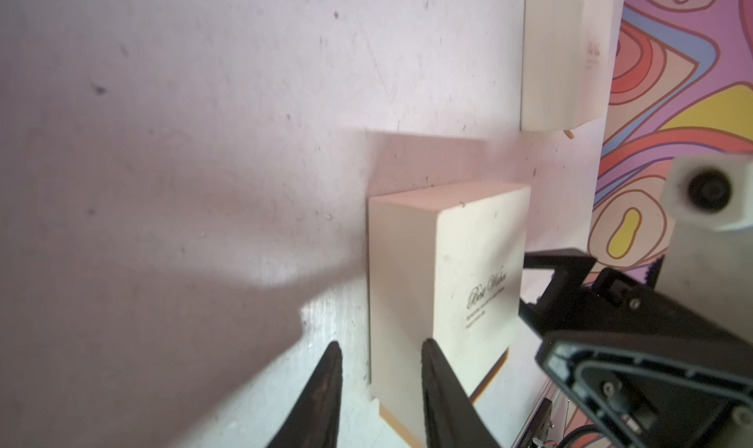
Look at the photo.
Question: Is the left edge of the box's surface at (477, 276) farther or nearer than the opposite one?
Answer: nearer

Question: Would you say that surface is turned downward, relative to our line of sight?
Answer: yes

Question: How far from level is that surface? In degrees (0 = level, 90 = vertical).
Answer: 2 degrees

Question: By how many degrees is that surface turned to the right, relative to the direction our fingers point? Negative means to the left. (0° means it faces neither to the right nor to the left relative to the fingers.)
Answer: 43

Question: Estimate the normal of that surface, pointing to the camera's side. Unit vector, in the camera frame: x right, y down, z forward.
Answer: (0.66, 0.18, -0.73)

